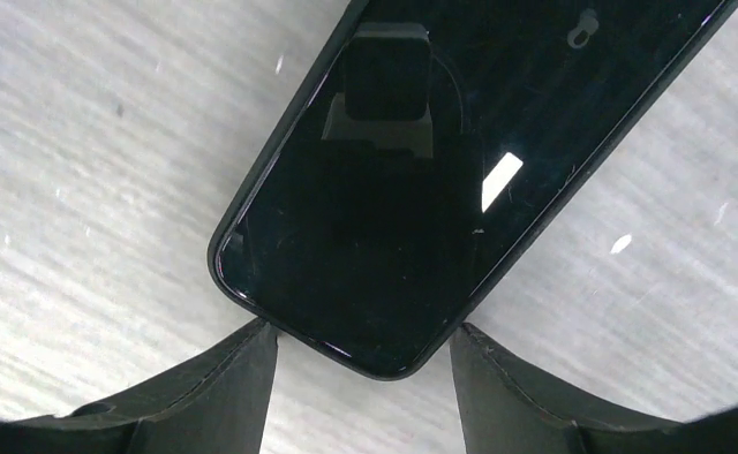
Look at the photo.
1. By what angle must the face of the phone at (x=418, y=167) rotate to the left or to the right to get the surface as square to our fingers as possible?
turn it 1° left
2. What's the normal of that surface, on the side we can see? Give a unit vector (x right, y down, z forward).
x=0.00, y=0.24, z=-0.97
